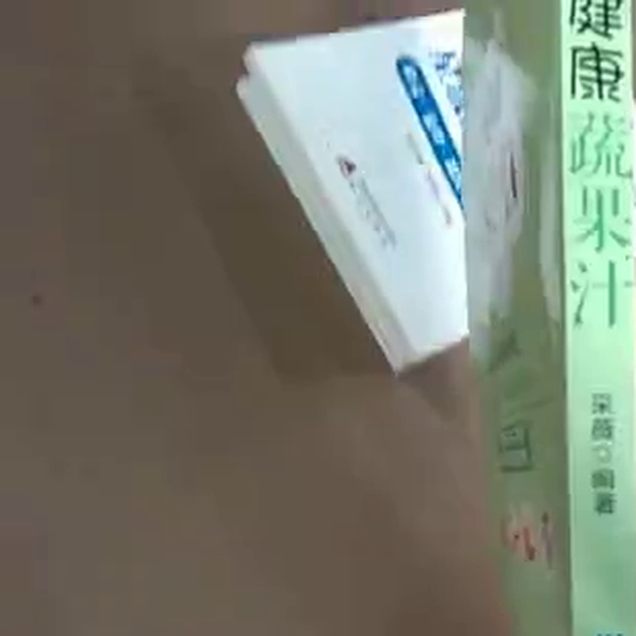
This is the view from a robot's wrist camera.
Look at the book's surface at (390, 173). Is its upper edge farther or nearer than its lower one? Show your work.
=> Normal (right, down, forward): (0.26, -0.22, -0.94)
Result: farther
